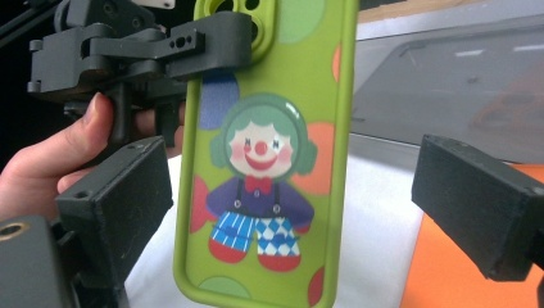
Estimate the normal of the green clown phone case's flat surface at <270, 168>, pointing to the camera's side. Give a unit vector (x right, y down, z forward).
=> x=-0.28, y=-0.02, z=-0.96
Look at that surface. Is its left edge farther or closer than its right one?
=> Farther.
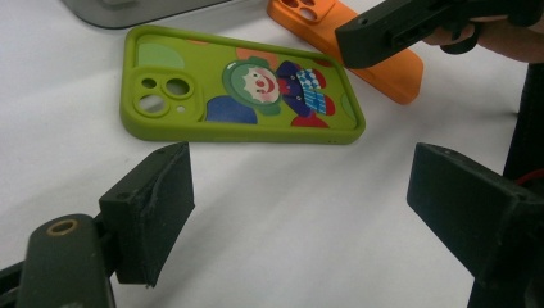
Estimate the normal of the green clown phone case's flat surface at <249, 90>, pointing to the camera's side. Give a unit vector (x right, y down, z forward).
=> x=0.35, y=-0.49, z=-0.80
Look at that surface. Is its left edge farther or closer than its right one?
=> Closer.
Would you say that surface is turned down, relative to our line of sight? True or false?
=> False.
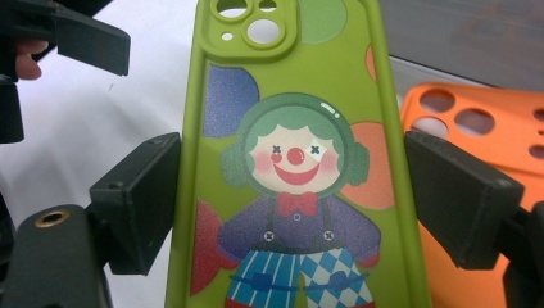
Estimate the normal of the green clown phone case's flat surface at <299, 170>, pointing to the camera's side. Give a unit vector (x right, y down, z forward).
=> x=-0.04, y=-0.32, z=-0.95
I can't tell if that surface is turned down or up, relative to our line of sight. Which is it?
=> Up.
